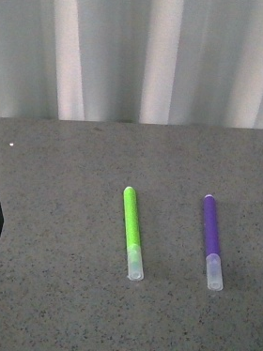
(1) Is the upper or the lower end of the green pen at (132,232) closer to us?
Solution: Lower
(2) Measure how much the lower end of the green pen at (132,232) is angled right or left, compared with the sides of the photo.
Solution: 4 degrees right
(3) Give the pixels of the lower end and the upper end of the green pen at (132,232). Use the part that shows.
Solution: (136,280) and (129,187)
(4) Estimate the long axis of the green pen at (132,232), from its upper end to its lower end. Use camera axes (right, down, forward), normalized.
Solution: (0.06, 0.65, -0.76)
